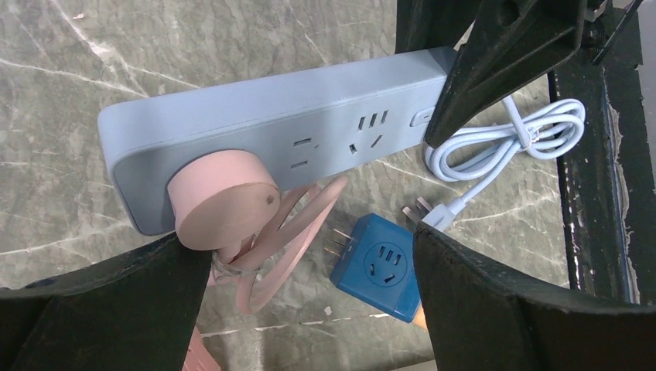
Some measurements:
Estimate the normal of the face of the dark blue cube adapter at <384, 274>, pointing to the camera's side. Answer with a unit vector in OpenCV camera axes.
(0.09, -0.18, -0.98)
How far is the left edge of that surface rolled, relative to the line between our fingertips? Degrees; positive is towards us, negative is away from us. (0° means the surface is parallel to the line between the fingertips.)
5
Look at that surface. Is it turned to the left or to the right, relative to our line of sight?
to the right
